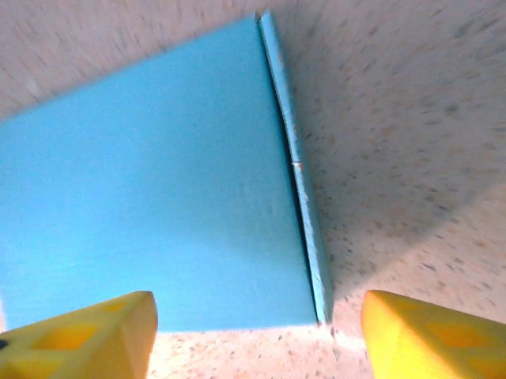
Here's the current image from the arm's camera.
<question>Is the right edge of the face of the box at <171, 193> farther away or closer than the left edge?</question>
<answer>closer</answer>
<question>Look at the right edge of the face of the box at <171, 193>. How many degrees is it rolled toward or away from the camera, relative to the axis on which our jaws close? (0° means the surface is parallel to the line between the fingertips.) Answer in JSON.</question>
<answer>{"direction": "toward", "degrees": 19}</answer>
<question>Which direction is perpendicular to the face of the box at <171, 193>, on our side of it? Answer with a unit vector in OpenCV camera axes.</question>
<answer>(-0.34, 0.05, -0.94)</answer>
